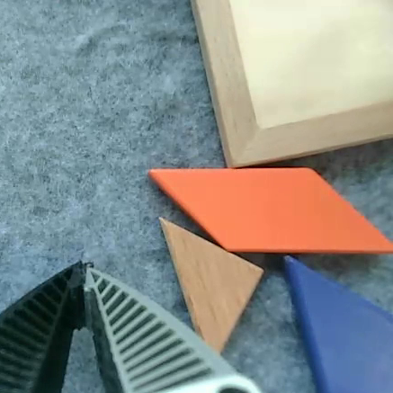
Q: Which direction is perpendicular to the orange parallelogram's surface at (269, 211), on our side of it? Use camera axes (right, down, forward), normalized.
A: [0.10, -0.13, -0.99]
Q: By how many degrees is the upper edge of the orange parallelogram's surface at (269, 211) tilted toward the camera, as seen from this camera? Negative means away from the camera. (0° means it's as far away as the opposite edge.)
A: -6
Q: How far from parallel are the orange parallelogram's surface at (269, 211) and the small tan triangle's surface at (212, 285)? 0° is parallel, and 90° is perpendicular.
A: 1 degree
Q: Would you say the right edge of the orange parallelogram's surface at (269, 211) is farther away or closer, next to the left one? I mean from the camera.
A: farther away
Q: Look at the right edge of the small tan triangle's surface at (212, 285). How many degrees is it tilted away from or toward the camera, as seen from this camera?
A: 8 degrees away from the camera
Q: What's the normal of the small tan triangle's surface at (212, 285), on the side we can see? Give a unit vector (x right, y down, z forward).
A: [0.10, -0.12, -0.99]
